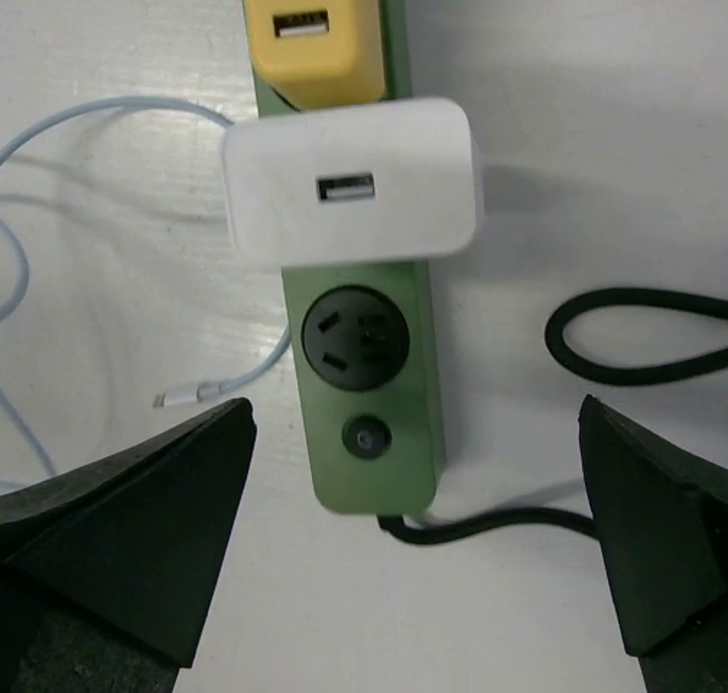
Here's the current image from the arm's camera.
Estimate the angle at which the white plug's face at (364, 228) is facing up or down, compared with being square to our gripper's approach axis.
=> 37 deg up
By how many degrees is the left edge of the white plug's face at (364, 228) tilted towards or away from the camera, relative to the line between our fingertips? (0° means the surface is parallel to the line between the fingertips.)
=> 6 deg away
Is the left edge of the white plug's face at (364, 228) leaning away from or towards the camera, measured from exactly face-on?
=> away
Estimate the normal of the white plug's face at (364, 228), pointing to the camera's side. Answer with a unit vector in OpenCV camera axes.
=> x=-0.23, y=0.23, z=-0.94
